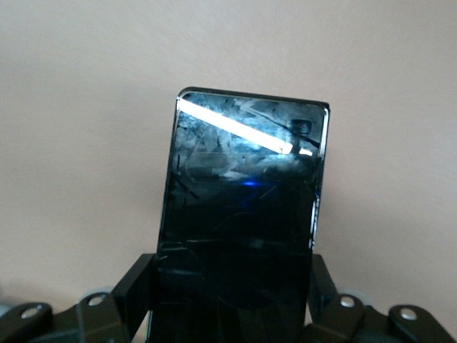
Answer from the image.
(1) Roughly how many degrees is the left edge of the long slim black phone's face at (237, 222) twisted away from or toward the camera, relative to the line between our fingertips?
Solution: away from the camera by 1 degree
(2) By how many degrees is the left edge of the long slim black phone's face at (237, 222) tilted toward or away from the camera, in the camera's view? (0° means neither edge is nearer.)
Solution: away from the camera by 4 degrees
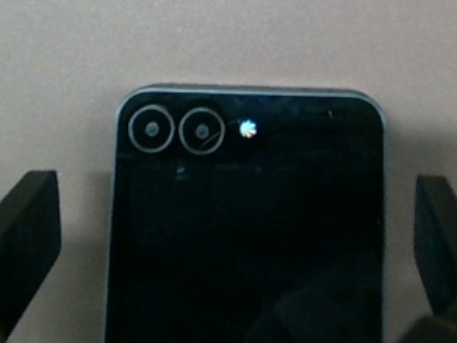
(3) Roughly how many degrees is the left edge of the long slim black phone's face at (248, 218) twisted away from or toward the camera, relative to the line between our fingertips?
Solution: 0 degrees
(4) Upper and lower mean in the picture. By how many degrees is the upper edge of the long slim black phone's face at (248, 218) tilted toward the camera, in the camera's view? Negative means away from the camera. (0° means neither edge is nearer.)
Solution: 16
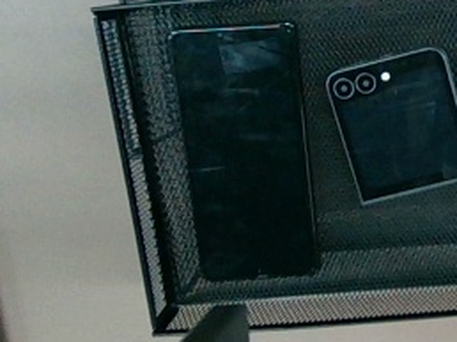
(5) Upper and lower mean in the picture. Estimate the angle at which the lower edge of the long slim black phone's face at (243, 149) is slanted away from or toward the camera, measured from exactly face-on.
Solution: away from the camera by 19 degrees
